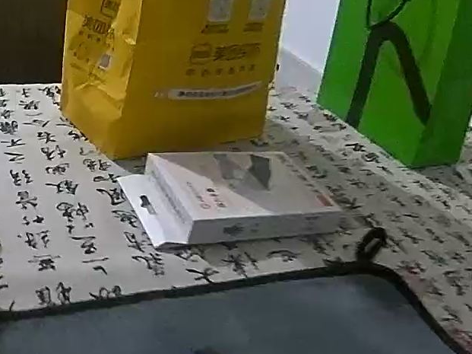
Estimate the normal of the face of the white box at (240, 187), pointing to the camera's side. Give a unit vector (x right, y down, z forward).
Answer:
(0.22, -0.86, -0.46)
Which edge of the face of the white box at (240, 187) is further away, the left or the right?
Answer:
The right edge
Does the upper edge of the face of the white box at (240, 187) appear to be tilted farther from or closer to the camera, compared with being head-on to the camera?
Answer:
Farther from the camera
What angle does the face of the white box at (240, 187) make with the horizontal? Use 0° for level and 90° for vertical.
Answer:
0 deg
